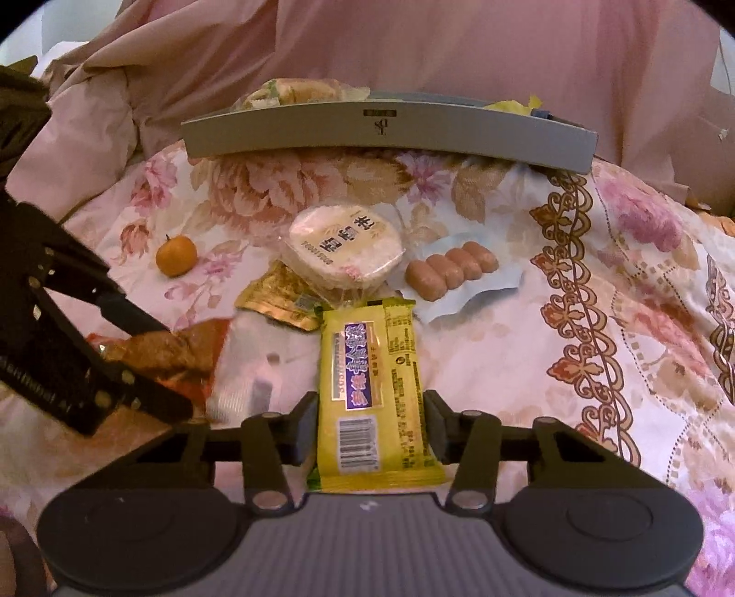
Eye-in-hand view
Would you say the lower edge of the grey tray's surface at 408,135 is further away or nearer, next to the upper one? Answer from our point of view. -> Further away
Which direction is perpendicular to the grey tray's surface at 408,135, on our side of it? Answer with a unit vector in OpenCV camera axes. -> (-0.19, 0.68, -0.71)
